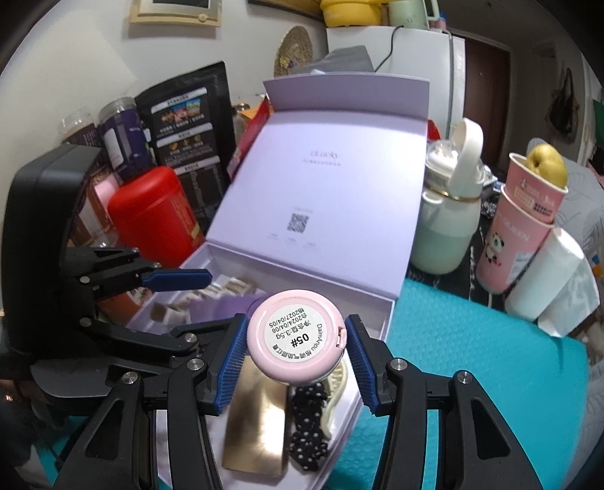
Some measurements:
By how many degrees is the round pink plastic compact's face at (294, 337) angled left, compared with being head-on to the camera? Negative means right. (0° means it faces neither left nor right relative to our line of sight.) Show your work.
Normal (right, down, forward): x=-0.09, y=-0.65, z=-0.75
Result: 7
